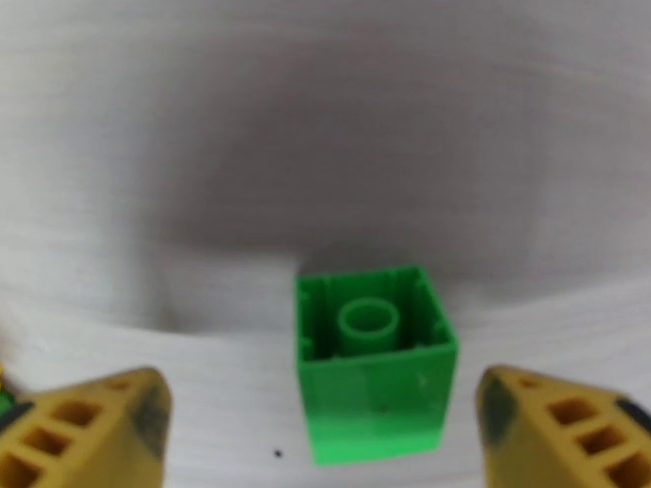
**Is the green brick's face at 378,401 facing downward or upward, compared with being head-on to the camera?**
downward

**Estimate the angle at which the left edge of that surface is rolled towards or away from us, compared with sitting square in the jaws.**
towards us by 2°

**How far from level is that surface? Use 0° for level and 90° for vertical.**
5°

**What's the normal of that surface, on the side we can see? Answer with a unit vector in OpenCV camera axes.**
x=0.02, y=0.41, z=-0.91

